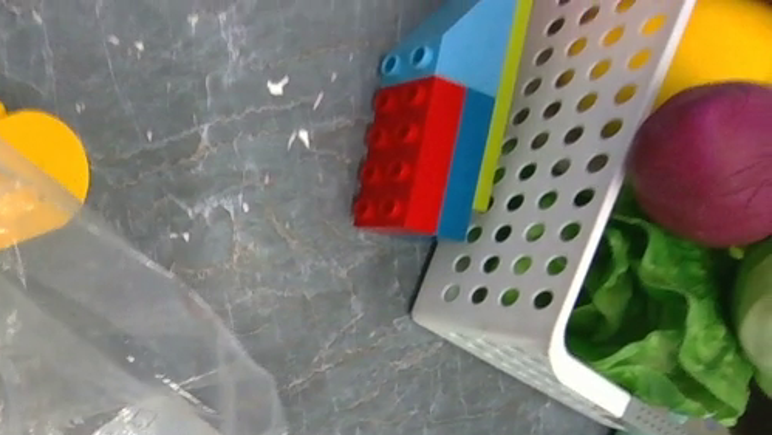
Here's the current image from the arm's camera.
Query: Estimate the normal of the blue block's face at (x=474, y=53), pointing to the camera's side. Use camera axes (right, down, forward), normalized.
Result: x=0.68, y=0.00, z=-0.74
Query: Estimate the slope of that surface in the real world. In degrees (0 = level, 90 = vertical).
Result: 2°
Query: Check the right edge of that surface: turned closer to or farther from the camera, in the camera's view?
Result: farther
